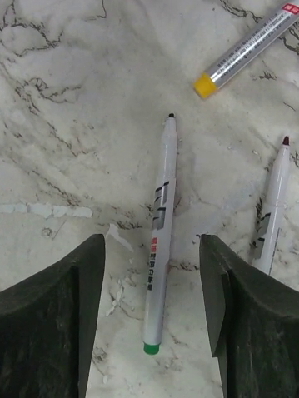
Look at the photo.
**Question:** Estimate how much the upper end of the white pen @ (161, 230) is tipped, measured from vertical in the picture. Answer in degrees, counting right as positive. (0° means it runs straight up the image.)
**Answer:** 5

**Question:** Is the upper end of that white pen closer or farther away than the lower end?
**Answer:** Closer.

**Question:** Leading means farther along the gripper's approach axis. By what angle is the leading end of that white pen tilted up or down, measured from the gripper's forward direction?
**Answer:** 51° up.

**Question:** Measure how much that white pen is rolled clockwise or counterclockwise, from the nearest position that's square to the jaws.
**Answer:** 7° clockwise.

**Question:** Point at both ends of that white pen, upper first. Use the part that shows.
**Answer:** (172, 113) and (150, 354)

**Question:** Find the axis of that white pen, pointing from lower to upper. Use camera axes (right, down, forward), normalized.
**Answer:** (0.08, -0.98, -0.20)

